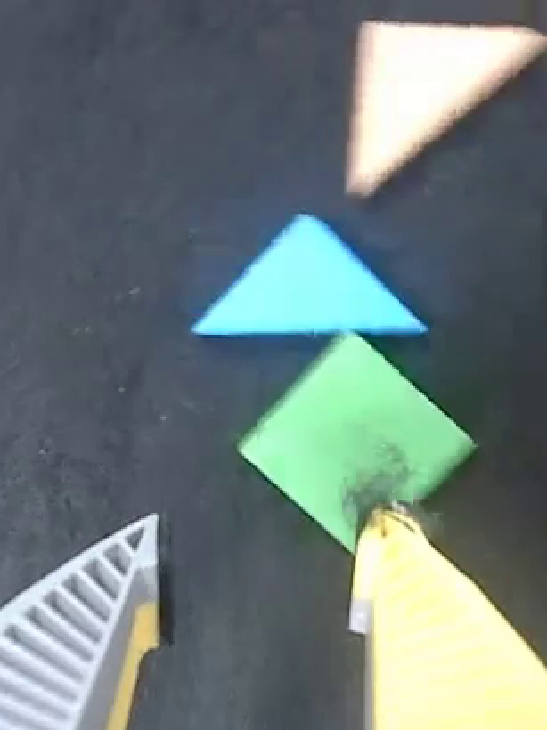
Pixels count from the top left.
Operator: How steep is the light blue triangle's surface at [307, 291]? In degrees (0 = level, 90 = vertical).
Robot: 2°
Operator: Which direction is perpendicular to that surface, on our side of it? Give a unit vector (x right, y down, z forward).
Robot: [-0.01, 0.07, -1.00]
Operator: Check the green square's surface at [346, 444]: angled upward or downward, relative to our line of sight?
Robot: downward
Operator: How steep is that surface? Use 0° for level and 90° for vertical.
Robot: 5°
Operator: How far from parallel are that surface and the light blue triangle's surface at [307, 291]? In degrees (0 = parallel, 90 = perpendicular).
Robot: 3°
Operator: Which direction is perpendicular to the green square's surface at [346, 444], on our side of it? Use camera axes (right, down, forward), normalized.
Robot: [-0.03, 0.11, -0.99]
